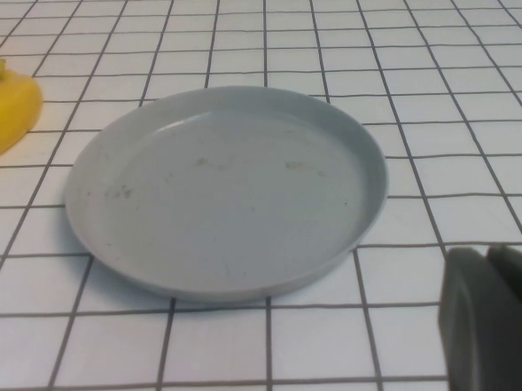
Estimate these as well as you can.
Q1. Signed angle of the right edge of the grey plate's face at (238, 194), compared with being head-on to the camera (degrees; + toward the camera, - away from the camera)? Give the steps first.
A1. Normal (right, down, forward): x=-0.03, y=-0.73, z=-0.68
Result: 5

